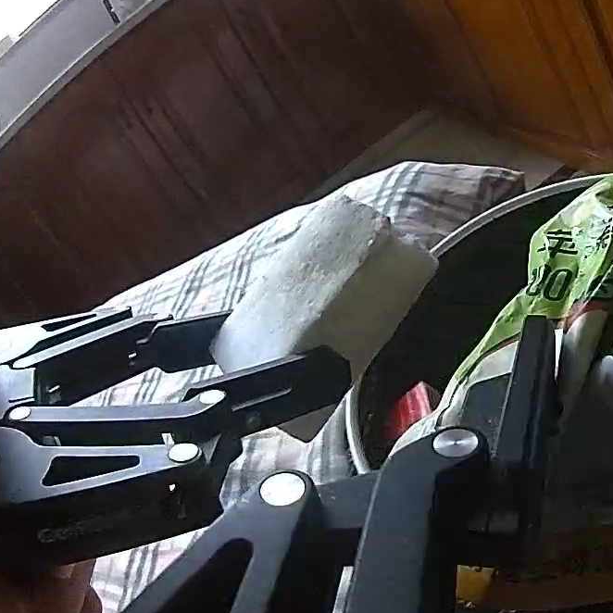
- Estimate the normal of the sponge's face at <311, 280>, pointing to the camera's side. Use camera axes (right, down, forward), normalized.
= [-0.65, -0.52, -0.56]
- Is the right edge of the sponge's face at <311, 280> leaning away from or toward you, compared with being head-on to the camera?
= Toward me.
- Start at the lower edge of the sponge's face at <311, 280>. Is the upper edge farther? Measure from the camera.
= Yes.
